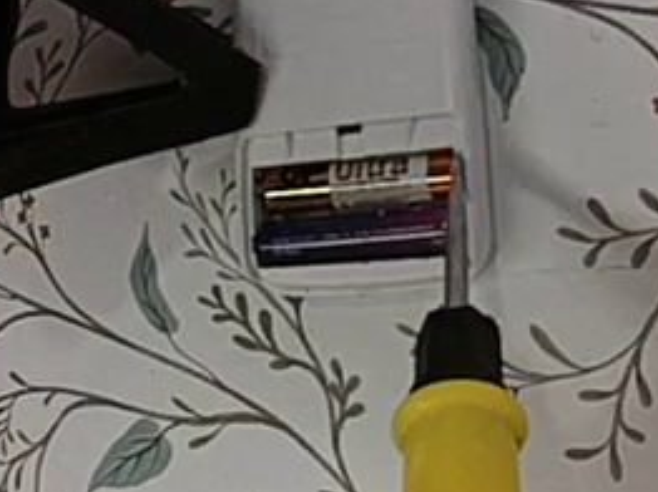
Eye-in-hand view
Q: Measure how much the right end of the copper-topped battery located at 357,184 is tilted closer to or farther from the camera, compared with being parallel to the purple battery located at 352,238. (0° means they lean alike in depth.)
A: 0°
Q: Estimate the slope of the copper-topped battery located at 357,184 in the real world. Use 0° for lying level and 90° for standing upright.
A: 2°
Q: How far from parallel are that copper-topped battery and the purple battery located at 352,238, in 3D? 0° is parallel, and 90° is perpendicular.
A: 0°
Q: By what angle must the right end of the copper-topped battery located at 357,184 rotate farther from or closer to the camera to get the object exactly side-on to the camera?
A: turn it 20° farther from the camera
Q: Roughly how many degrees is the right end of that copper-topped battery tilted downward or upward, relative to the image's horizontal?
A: 6° up
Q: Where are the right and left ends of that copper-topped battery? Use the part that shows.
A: 455,172 and 258,195
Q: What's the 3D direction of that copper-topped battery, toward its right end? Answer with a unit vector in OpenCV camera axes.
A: [0.92, -0.08, -0.38]
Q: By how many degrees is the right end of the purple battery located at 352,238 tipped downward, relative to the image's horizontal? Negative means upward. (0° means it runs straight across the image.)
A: -5
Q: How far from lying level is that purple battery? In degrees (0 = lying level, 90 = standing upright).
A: 3°
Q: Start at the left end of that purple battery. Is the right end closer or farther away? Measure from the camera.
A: closer
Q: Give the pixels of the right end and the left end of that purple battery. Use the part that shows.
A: 450,229 and 254,247
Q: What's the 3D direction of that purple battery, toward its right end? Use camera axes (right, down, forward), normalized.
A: [0.92, -0.08, -0.38]
